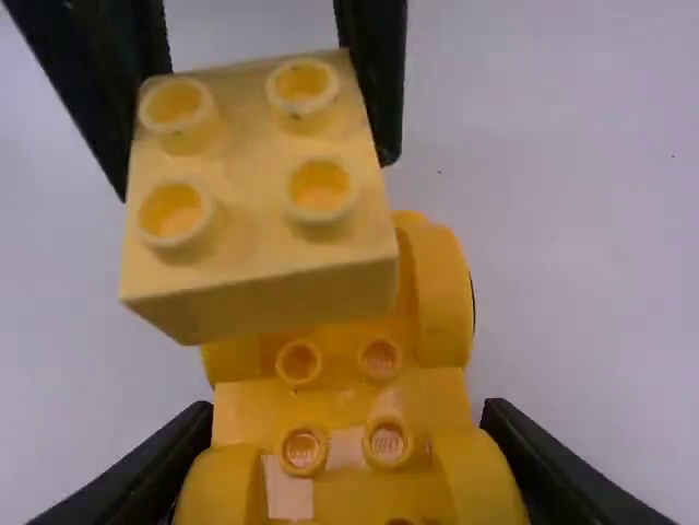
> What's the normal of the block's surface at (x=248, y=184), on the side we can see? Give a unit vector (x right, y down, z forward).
(-0.03, -0.39, -0.92)
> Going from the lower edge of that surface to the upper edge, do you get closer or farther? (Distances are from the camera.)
Farther
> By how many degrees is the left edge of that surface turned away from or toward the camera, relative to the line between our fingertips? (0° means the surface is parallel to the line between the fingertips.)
Away by 1 deg
